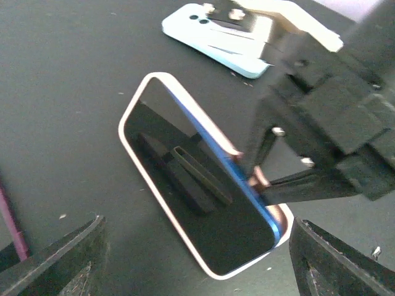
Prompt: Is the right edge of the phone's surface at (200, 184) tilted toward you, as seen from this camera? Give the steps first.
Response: Normal (right, down, forward): [-0.58, 0.13, -0.80]
Result: Yep

